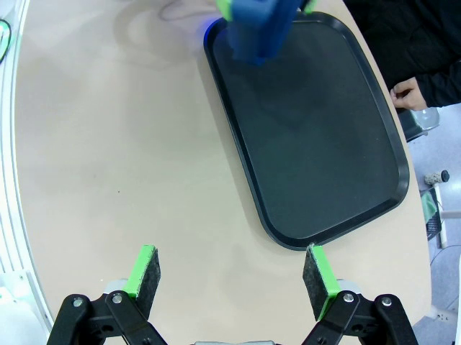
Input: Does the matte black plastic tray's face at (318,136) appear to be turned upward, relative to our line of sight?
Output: Yes
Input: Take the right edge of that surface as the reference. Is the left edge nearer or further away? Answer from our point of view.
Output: Nearer
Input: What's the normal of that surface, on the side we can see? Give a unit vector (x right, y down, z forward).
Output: x=0.15, y=-0.14, z=-0.98
